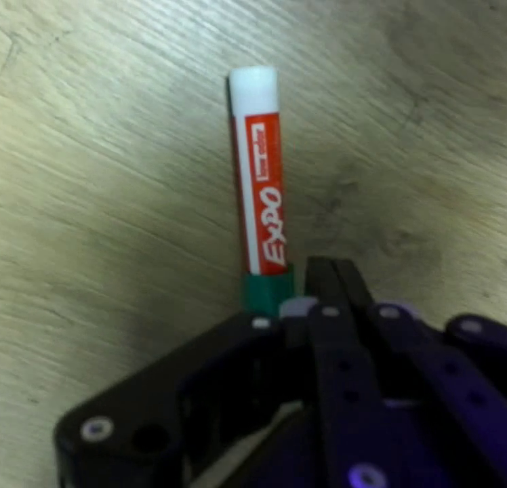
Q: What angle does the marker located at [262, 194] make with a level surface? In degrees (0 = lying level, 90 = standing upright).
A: 5 degrees
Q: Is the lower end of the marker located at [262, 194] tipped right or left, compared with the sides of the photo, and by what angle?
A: right by 4 degrees
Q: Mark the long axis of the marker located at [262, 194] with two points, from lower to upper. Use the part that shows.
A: [270, 315] and [253, 66]
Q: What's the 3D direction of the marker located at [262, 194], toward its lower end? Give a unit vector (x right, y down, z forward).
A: (0.07, 0.98, 0.19)
